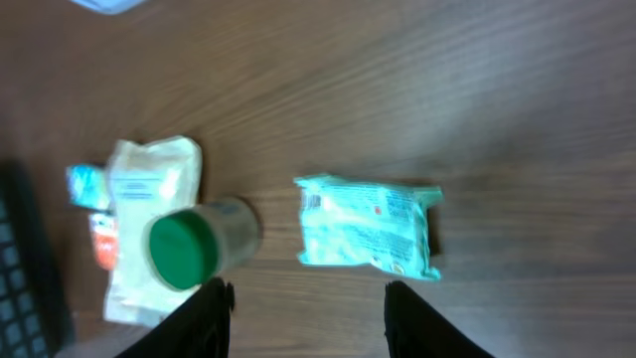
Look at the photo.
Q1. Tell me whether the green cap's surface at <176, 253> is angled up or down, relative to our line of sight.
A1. Down.

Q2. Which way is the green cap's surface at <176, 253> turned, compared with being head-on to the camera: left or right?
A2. Left.

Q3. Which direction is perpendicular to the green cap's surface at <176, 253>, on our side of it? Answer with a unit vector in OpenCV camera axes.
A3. x=-0.43, y=0.15, z=-0.89

